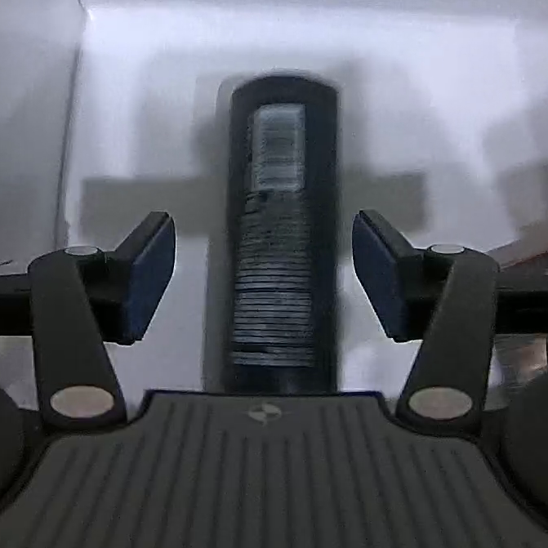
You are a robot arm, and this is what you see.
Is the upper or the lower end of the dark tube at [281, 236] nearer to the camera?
lower

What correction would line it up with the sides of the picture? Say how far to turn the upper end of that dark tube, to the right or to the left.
turn it left by 1 degree

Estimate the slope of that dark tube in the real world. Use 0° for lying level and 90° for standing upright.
2 degrees

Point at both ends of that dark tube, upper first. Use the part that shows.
[284, 75] and [277, 396]

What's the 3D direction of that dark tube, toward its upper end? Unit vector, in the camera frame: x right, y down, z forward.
x=0.02, y=-0.99, z=0.10

